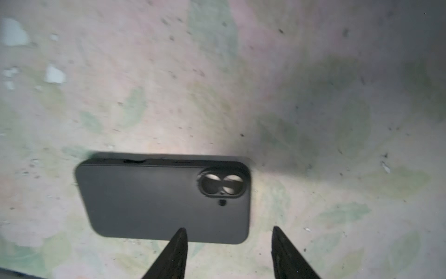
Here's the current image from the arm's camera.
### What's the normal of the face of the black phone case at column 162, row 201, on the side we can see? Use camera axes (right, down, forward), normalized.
[-0.07, 0.27, -0.96]

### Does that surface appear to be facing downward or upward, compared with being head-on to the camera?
Downward.

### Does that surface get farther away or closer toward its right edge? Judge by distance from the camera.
Closer.

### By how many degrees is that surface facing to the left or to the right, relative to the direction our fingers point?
4° to the left.

